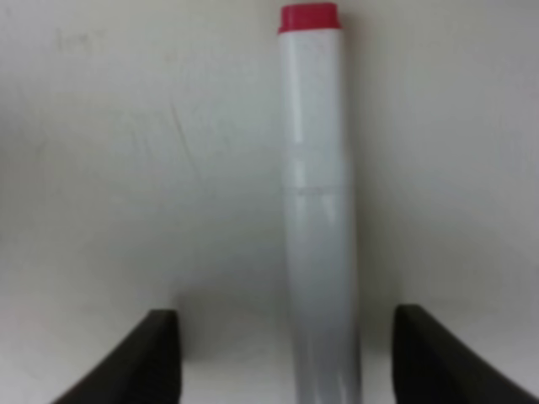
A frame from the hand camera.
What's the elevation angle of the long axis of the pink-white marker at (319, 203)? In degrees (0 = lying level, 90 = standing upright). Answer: 3°
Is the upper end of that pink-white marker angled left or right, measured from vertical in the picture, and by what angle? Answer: left by 3°
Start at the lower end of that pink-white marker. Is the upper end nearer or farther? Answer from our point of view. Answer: nearer
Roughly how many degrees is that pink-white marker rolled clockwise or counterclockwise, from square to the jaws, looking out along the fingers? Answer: counterclockwise by 3°
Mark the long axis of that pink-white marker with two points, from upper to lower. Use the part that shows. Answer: (309, 2) and (329, 403)
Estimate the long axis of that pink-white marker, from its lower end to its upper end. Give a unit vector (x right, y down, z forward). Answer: [-0.06, -0.99, -0.14]
